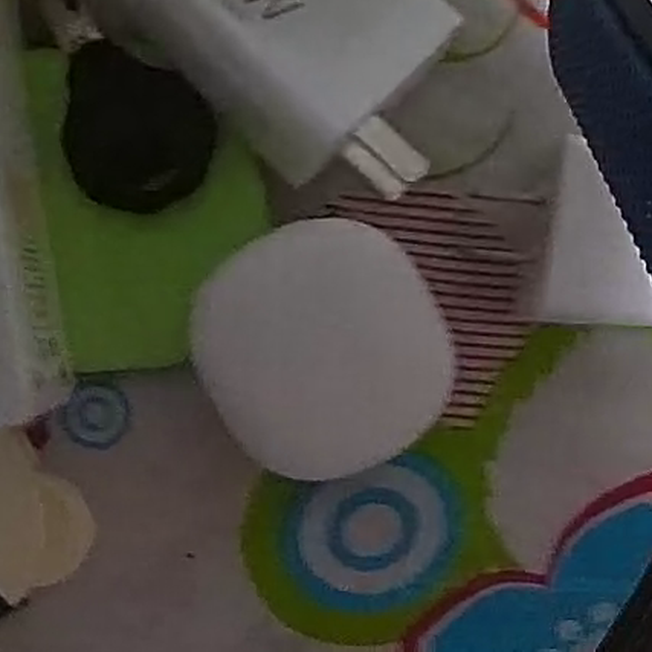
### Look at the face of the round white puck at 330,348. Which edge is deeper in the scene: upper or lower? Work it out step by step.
Normal (right, down, forward): [0.19, 0.16, -0.97]
Result: lower

